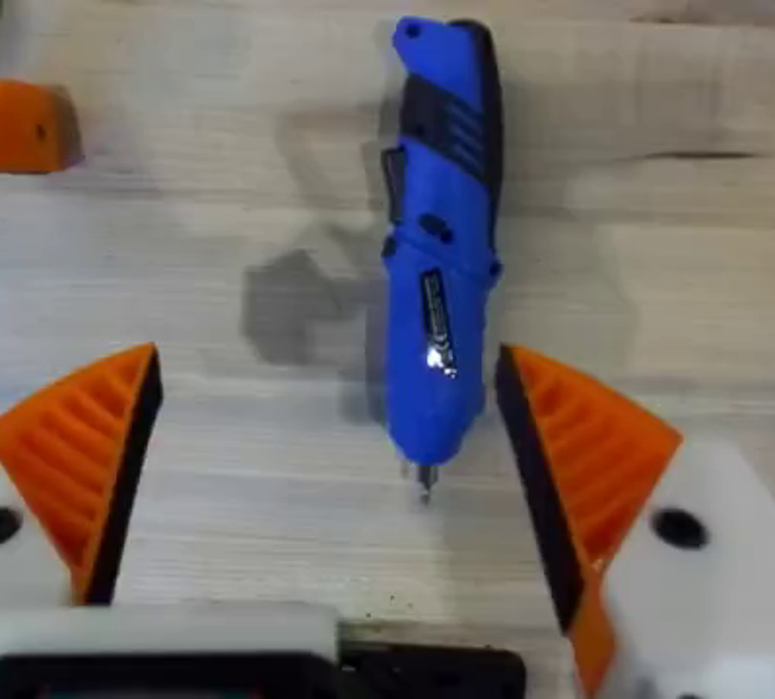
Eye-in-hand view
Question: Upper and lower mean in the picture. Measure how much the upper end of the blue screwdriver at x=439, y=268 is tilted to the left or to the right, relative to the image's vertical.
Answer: 3 degrees to the right

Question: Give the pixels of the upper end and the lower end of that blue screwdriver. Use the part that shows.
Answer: x=451, y=17 and x=428, y=502

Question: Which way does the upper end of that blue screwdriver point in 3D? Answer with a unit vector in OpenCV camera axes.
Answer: (0.03, -0.98, -0.19)

